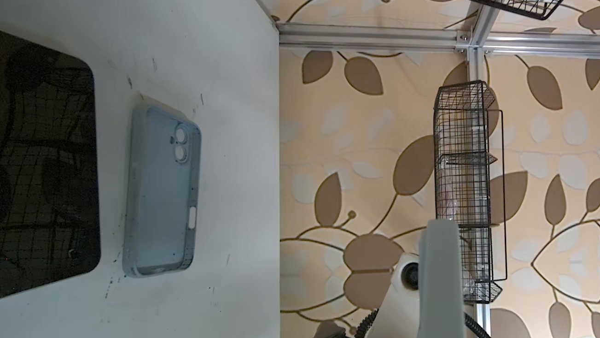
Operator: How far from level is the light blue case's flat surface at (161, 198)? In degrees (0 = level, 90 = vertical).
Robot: 0°.
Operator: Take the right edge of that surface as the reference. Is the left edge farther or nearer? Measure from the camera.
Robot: Nearer.
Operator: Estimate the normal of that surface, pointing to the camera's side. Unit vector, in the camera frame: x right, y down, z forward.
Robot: x=0.95, y=-0.02, z=-0.32
